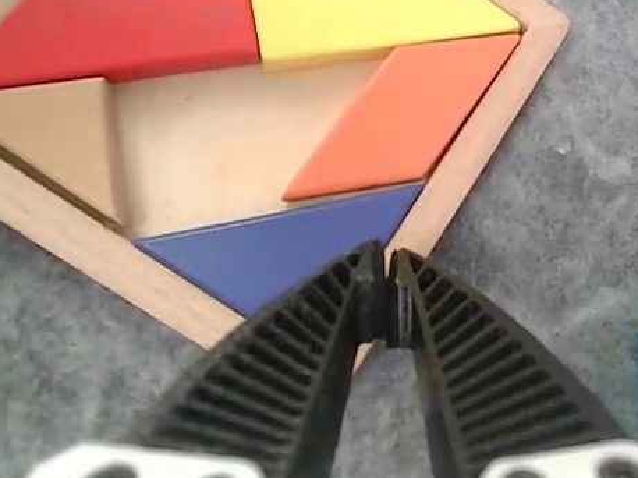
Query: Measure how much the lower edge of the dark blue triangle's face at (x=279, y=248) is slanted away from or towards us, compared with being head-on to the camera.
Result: Towards us by 4°.
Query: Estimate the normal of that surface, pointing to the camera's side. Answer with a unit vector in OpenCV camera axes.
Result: x=0.01, y=-0.09, z=-1.00
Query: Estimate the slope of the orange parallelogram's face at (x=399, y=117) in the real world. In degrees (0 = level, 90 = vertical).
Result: 1°.
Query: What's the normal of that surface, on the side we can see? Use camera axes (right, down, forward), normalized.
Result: x=0.02, y=-0.05, z=-1.00
